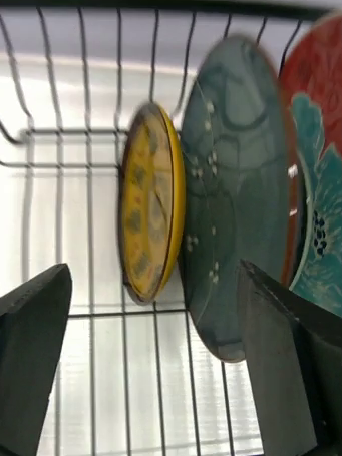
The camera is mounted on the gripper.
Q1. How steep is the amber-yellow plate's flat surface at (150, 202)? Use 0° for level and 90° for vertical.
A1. 77°

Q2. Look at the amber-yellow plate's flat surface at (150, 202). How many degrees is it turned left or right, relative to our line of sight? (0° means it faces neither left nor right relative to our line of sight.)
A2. Left by 71°

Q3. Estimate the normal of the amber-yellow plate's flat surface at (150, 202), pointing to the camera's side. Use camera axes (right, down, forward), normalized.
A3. (-0.93, -0.02, -0.37)

